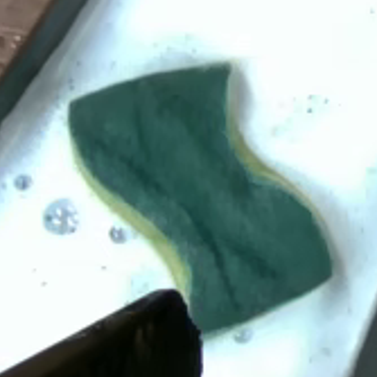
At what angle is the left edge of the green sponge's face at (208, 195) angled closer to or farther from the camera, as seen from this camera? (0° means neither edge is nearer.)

3 degrees closer

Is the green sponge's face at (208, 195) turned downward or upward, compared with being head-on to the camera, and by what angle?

2 degrees up

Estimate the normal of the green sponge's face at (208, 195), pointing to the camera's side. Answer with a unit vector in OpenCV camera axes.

(0.03, -0.05, -1.00)

